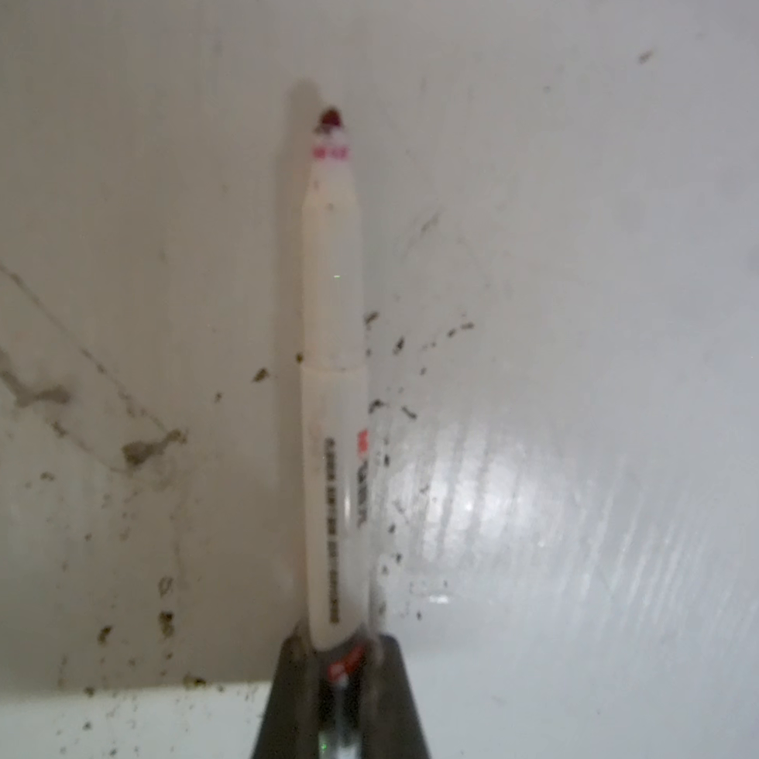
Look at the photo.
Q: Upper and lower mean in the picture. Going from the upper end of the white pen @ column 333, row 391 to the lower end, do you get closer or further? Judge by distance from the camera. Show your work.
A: Ends: lower column 338, row 683; upper column 329, row 109
Axis, upper to lower (right, down, forward): [-0.01, 0.96, 0.27]
Result: Further.
